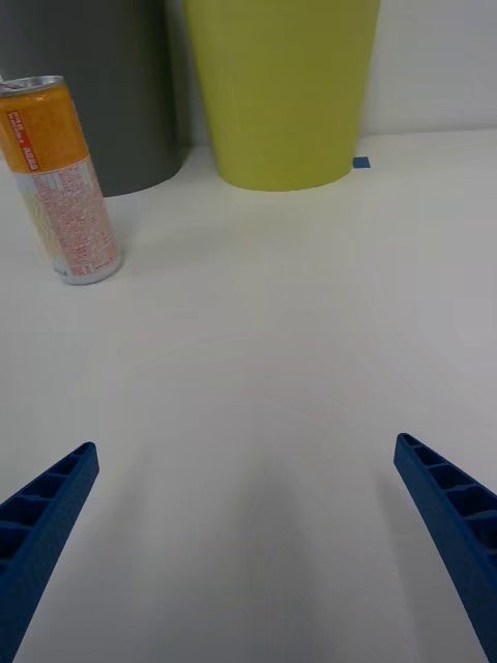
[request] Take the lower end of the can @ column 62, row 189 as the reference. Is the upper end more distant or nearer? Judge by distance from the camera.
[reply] nearer
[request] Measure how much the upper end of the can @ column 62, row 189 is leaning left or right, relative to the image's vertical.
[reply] left by 16 degrees
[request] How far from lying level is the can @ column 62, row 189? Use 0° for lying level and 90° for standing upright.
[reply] 85 degrees
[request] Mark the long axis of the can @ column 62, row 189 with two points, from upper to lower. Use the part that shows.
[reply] column 31, row 76 and column 88, row 283
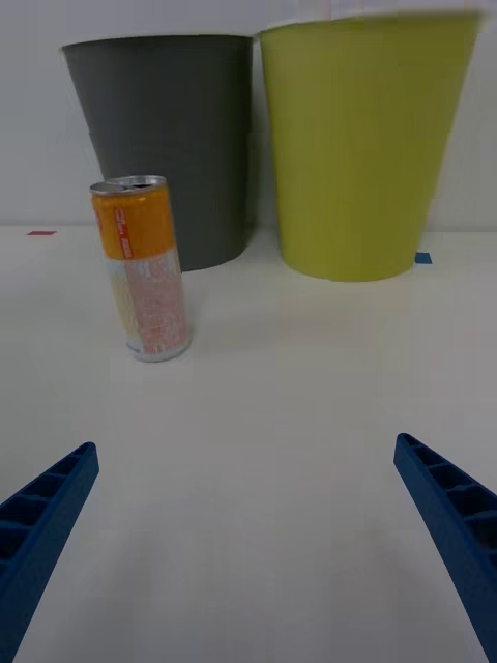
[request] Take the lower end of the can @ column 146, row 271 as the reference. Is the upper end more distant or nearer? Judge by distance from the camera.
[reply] nearer
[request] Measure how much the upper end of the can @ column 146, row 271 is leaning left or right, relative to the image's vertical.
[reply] left by 9 degrees
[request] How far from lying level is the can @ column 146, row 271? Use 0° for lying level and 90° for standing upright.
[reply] 89 degrees
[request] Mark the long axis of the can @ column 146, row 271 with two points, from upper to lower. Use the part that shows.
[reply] column 131, row 176 and column 160, row 361
